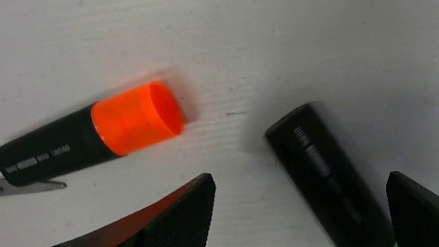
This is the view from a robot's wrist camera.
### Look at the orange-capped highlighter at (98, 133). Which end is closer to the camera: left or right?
Right

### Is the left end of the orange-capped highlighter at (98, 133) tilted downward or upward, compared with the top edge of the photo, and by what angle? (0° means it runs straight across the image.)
Down by 23 degrees

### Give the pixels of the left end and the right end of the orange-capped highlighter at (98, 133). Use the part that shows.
(2, 174) and (177, 100)

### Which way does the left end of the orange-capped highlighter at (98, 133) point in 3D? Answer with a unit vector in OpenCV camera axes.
[-0.80, 0.31, 0.51]

